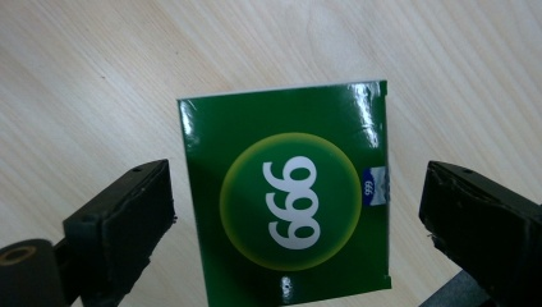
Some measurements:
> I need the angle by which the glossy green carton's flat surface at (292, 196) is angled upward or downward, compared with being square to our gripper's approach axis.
upward by 9 degrees
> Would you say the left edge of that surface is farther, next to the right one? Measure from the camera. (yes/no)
no
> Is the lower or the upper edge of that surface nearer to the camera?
the upper edge
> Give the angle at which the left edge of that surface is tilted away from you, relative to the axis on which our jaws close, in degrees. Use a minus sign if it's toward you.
-5
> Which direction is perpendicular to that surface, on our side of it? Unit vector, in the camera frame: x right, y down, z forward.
[0.10, 0.16, -0.98]
